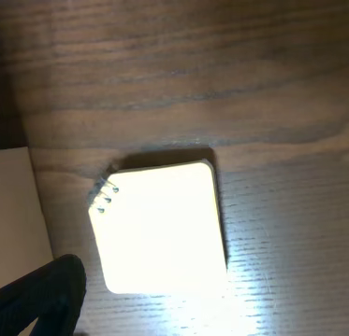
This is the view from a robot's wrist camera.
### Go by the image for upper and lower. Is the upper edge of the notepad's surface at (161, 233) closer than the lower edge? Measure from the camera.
Yep.

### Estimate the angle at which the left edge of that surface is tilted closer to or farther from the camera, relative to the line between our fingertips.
1° farther.

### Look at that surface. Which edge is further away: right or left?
Left.

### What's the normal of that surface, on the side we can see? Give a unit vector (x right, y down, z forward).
(-0.20, 0.21, -0.96)

